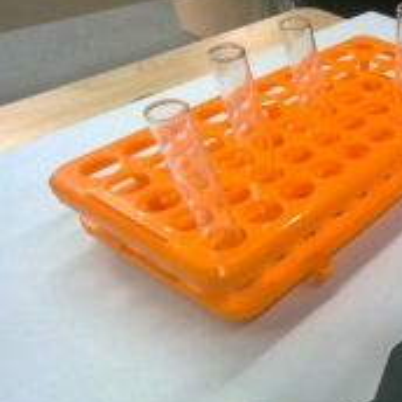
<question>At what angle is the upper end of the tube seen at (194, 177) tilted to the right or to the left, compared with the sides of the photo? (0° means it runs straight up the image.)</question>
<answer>24° left</answer>
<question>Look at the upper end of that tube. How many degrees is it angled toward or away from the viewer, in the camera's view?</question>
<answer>36° toward</answer>
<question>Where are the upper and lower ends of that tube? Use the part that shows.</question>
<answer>(160, 100) and (226, 248)</answer>
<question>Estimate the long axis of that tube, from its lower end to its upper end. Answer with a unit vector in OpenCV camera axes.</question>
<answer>[-0.28, -0.74, -0.61]</answer>
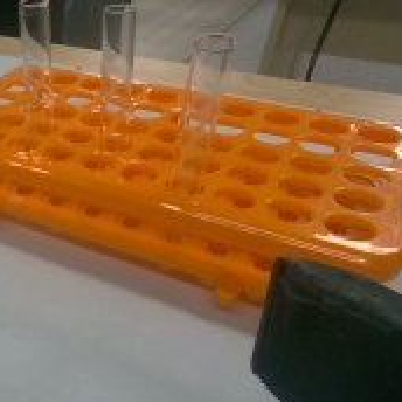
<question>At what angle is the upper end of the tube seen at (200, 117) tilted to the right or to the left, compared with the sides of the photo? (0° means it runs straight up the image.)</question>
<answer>11° right</answer>
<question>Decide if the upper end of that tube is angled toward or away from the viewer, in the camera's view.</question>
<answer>Toward</answer>
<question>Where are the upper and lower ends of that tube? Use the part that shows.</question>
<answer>(217, 33) and (185, 194)</answer>
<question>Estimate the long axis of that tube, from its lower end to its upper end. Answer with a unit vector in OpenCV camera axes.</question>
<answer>[0.15, -0.79, -0.60]</answer>
